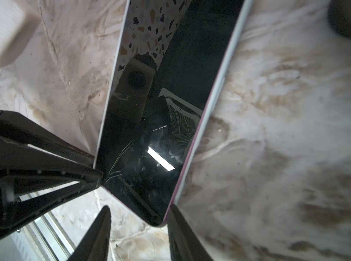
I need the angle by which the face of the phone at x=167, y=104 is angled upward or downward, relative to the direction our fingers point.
Upward by 22 deg

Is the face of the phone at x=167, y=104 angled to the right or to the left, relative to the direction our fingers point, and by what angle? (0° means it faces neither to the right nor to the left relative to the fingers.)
To the left by 29 deg

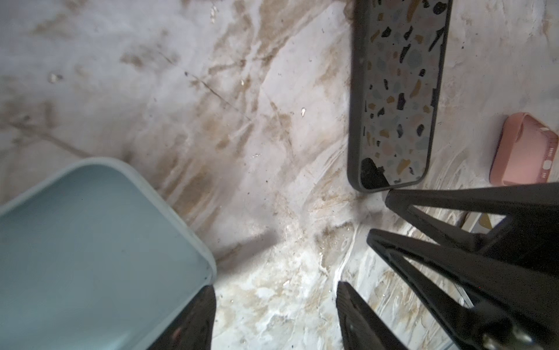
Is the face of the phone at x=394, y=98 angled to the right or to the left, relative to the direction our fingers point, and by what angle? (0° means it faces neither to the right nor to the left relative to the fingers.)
To the right by 22 deg

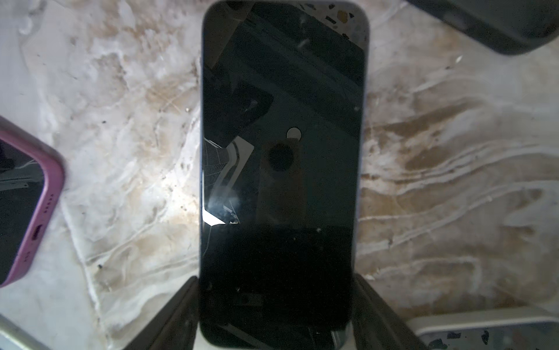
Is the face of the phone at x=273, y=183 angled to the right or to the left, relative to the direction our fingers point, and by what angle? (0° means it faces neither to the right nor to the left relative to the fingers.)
To the left by 3 deg

